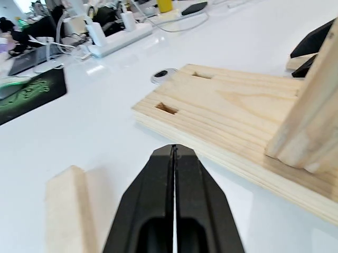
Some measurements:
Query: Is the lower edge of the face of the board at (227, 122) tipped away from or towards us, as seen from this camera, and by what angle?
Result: 46 degrees towards us
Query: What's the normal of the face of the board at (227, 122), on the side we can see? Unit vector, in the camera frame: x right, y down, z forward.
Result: [-0.23, -0.71, -0.67]
